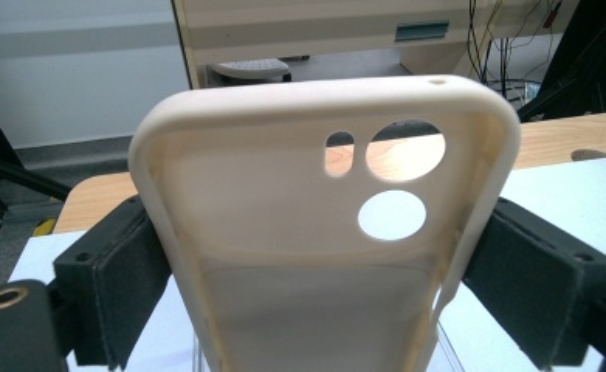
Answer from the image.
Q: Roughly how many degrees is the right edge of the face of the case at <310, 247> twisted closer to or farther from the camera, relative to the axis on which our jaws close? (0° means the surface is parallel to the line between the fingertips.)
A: 0 degrees.
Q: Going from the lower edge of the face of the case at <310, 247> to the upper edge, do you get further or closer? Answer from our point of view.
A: Closer.
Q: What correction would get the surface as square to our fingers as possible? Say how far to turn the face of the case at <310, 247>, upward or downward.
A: Turn it 13 degrees upward.
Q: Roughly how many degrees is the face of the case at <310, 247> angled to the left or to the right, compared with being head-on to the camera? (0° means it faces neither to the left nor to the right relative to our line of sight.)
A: 6 degrees to the right.
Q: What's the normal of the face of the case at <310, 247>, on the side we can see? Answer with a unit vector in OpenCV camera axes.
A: [0.07, 0.51, -0.86]
